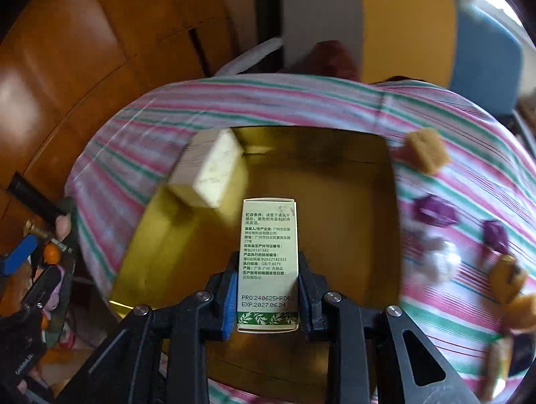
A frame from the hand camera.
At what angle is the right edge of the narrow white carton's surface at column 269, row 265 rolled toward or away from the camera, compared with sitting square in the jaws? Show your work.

Normal (right, down, forward): x=-0.01, y=-0.45, z=-0.90
Line between the fingertips: x=1.00, y=0.00, z=0.01
Result: 1 deg toward

